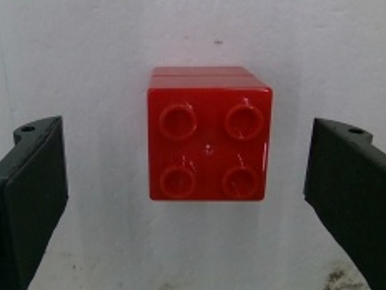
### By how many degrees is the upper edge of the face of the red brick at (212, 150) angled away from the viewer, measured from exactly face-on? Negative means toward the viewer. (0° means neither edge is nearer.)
-20

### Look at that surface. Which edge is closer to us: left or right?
left

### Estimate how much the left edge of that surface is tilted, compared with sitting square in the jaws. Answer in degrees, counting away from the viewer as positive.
1

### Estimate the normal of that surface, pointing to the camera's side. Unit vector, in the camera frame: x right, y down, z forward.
[0.09, 0.32, -0.94]

